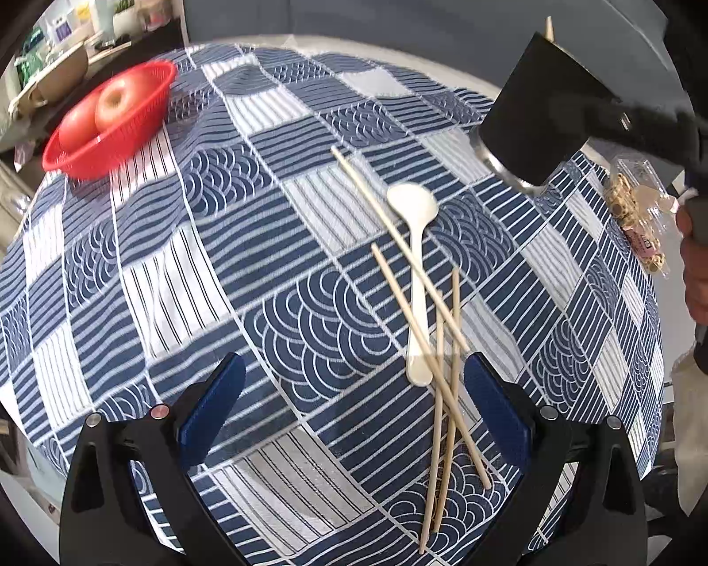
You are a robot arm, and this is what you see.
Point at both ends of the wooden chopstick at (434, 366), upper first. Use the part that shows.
(372, 243) and (488, 489)

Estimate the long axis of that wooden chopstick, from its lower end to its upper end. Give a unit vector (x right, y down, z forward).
[-0.42, -0.87, 0.25]

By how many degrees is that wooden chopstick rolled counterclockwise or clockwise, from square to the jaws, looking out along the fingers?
counterclockwise by 29 deg

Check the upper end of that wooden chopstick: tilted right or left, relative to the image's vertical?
left

